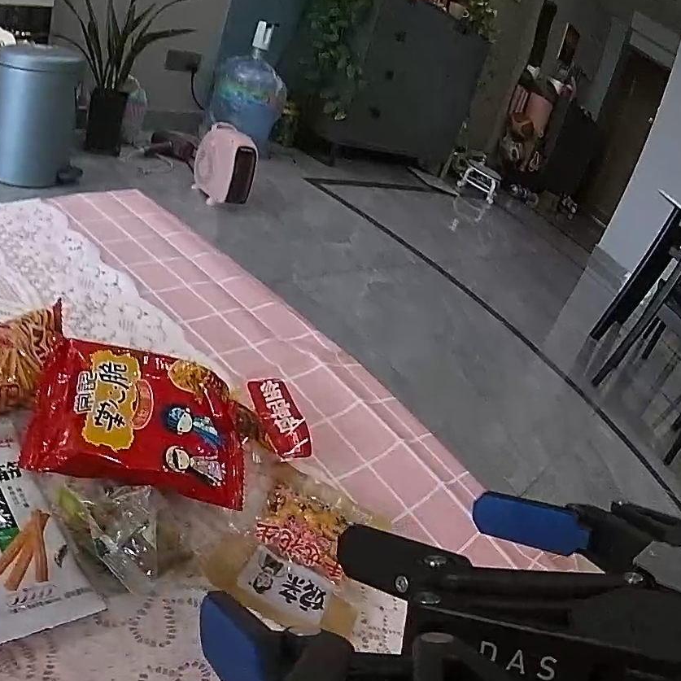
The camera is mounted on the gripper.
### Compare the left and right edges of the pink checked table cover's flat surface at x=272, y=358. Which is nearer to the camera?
The left edge

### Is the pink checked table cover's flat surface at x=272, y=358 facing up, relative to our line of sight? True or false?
True

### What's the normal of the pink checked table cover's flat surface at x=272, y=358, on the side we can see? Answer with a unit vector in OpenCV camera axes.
[0.41, -0.79, -0.46]

